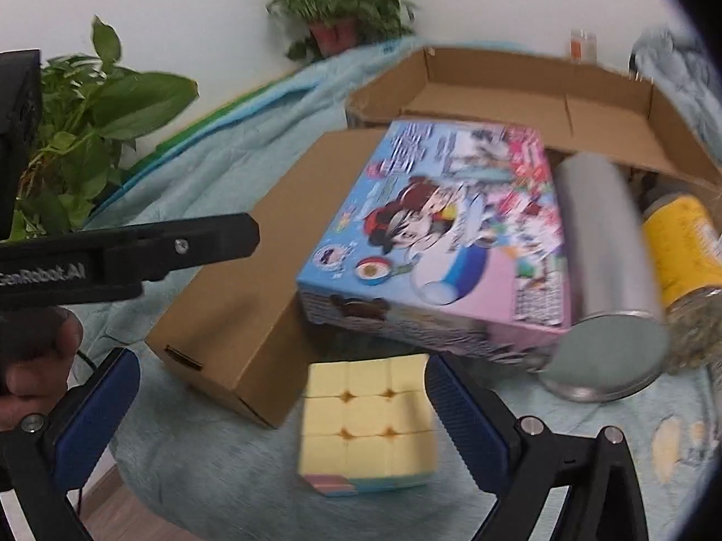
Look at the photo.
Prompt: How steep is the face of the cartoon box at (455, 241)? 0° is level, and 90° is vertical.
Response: 4°.

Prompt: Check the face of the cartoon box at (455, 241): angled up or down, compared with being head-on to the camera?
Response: Up.

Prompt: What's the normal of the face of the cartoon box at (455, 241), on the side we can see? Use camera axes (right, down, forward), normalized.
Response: [-0.13, -0.63, -0.77]

